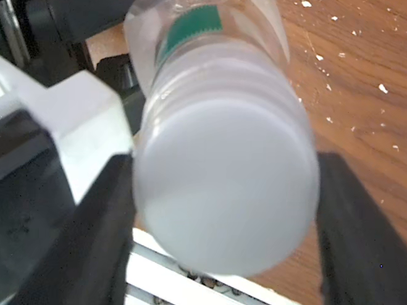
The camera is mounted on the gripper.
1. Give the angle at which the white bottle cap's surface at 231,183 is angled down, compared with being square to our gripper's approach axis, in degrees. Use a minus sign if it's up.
-21
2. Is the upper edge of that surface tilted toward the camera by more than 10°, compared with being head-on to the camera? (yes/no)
Yes
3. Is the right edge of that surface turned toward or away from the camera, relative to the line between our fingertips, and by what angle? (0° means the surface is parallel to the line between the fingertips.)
Toward the camera by 1°
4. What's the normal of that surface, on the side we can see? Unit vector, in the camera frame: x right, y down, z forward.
x=-0.03, y=0.52, z=-0.85
